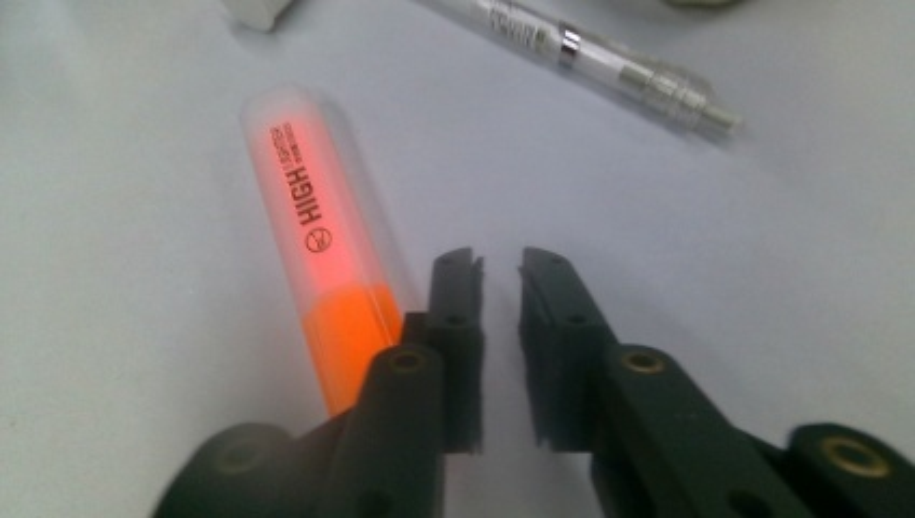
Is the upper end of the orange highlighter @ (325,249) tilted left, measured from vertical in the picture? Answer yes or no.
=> Yes
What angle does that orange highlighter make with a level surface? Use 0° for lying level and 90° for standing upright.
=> 0°
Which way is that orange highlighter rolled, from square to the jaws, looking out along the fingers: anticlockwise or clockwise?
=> Anticlockwise
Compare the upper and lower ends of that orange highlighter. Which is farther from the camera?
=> Upper
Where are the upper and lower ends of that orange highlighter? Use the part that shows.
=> (268,90) and (379,396)
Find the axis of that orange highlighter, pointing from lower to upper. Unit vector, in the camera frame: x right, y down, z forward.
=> [-0.41, -0.82, 0.41]
